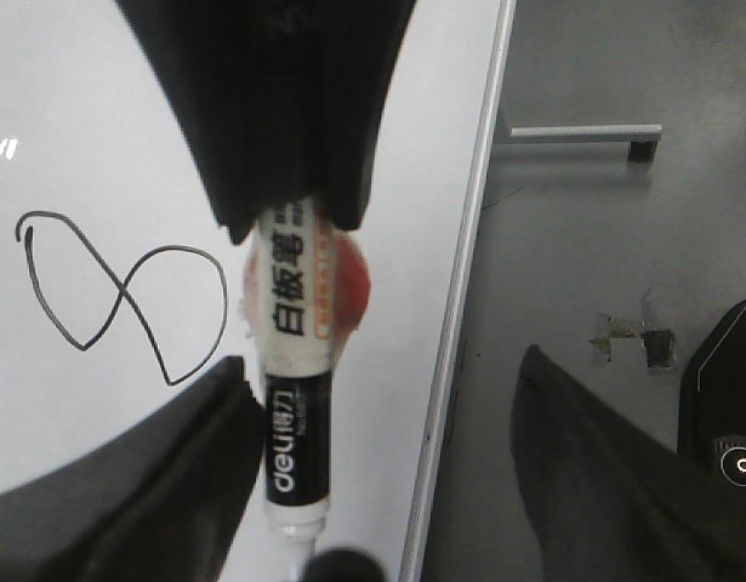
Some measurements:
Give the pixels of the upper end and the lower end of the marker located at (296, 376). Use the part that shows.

(294, 196) and (296, 579)

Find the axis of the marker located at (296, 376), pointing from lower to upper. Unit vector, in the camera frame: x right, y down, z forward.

(0.01, -0.98, -0.19)

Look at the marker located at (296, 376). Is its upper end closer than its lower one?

yes

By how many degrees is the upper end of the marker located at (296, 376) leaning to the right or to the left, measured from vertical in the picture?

0 deg

